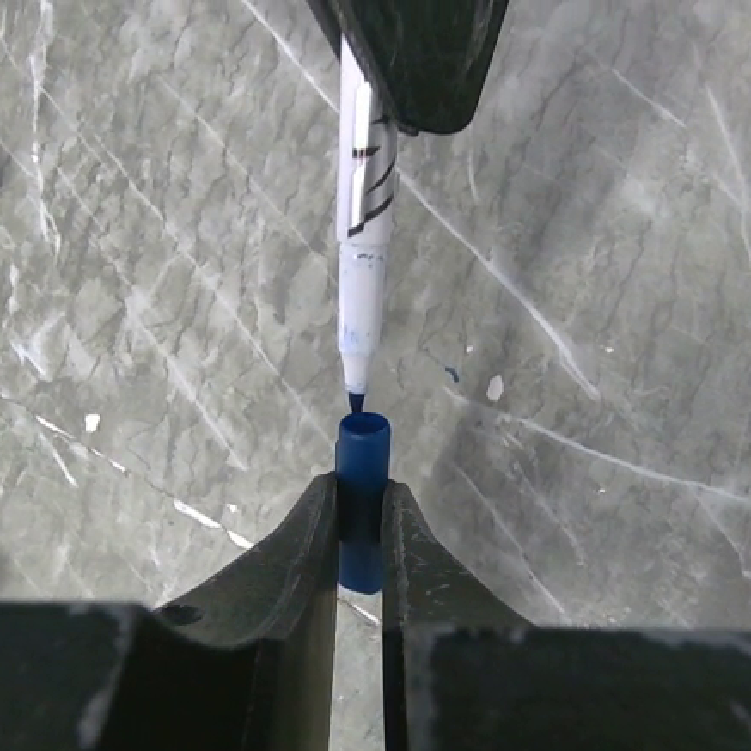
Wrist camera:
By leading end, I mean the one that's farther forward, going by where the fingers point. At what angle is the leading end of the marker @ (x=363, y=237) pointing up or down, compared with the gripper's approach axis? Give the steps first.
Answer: Ends: upper (x=370, y=41); lower (x=356, y=411)
Axis, lower to upper (right, down, forward): [0.04, -0.94, -0.35]
Fingers: [0.03, -0.73, 0.68]
Result: up by 64°
